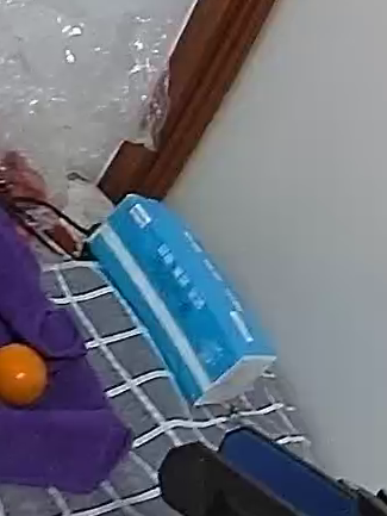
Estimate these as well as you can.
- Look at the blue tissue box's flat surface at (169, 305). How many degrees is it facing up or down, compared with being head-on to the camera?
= Up by 4°
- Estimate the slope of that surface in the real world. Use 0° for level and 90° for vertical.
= 85°
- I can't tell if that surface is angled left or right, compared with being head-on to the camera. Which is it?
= Left
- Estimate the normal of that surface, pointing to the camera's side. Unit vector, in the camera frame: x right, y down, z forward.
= x=-0.41, y=-0.10, z=-0.91
